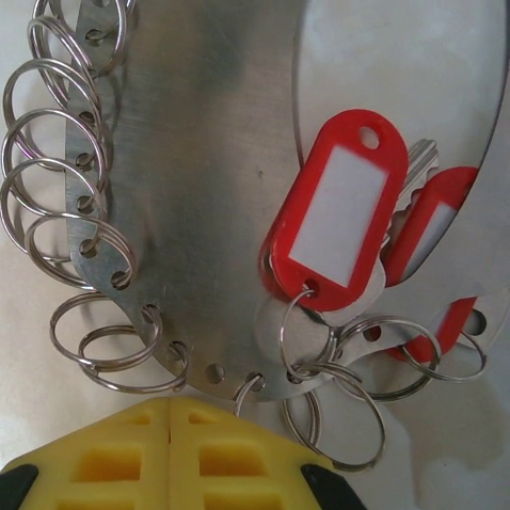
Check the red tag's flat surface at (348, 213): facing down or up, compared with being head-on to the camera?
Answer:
up
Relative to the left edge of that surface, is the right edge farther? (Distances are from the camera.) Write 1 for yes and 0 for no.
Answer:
1
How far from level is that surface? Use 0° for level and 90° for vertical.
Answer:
3°
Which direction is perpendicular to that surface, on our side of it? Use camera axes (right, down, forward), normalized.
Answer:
x=0.26, y=-0.11, z=-0.96
